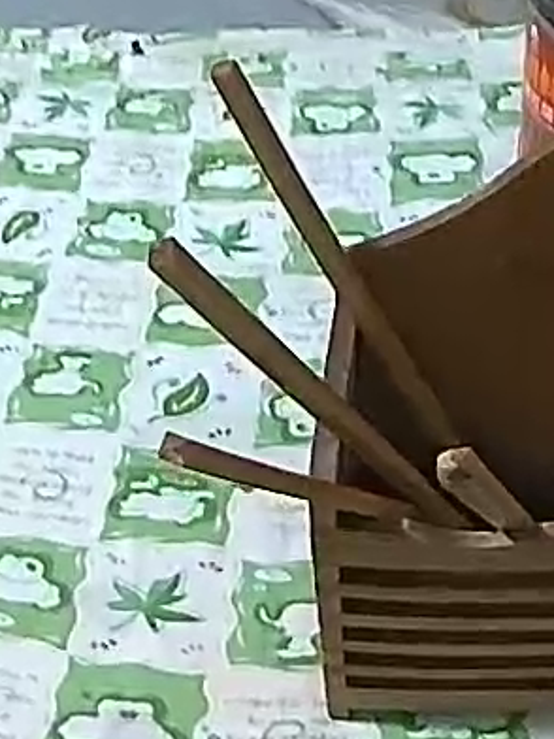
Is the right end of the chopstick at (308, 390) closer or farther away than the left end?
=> farther away
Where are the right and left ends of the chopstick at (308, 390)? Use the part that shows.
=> (466, 526) and (156, 245)
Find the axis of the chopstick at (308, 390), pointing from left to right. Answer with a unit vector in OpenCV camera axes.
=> (0.51, 0.50, 0.70)
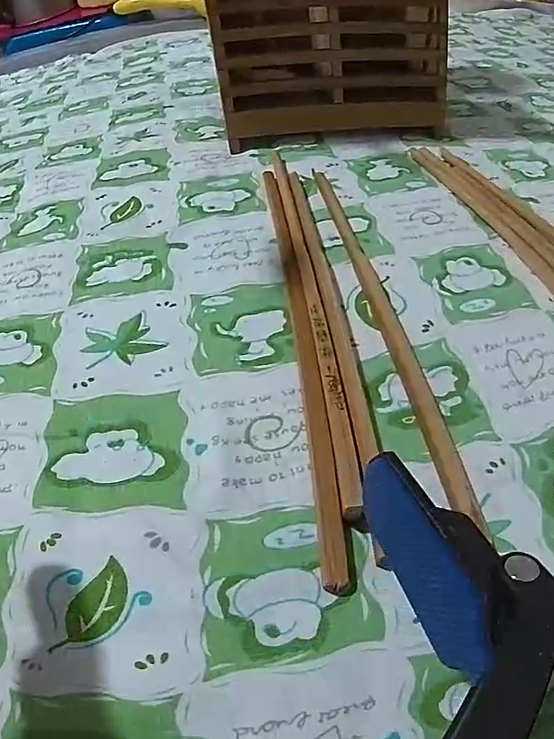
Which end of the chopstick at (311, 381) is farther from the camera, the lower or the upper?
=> upper
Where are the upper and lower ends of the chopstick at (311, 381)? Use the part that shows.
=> (271, 170) and (334, 593)
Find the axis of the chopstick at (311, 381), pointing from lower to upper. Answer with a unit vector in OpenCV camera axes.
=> (-0.07, -0.73, 0.68)
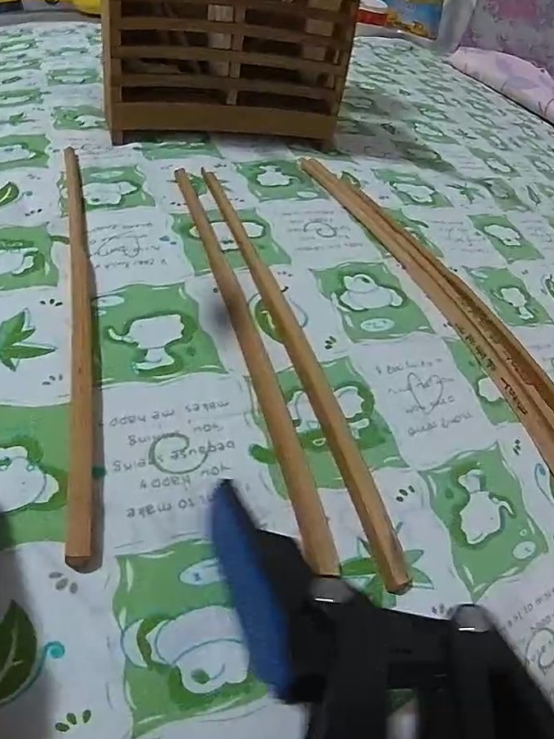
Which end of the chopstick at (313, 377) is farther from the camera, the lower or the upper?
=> upper
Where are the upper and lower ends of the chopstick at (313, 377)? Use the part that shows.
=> (201, 171) and (398, 593)
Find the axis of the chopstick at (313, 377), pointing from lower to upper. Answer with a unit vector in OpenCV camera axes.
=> (-0.33, -0.75, 0.57)
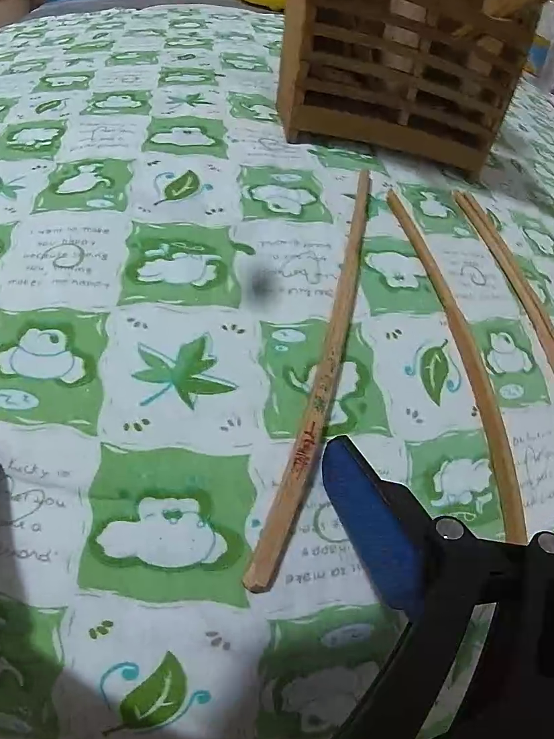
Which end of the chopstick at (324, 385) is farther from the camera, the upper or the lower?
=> upper
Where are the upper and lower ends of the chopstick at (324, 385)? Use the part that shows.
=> (363, 170) and (252, 591)
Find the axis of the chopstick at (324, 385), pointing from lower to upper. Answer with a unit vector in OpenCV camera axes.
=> (0.28, -0.80, 0.53)
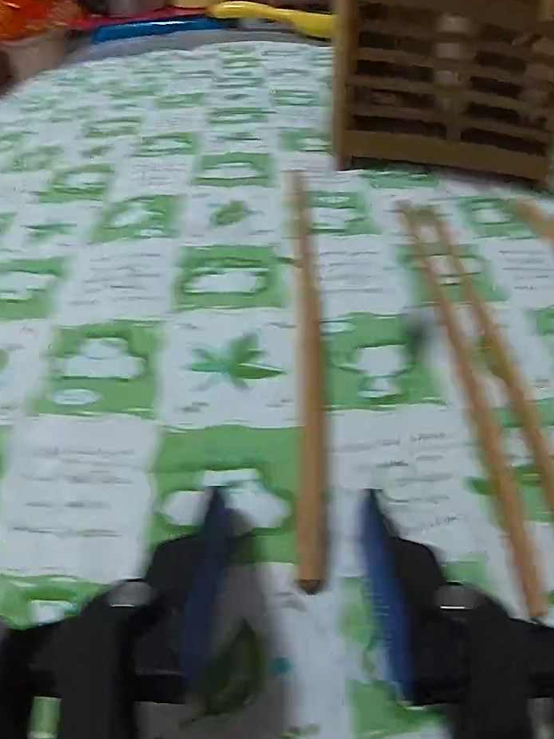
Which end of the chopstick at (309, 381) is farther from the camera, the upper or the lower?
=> upper
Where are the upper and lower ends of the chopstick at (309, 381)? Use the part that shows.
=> (301, 170) and (315, 592)
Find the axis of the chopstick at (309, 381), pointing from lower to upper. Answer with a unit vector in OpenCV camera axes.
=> (0.02, -0.75, 0.67)
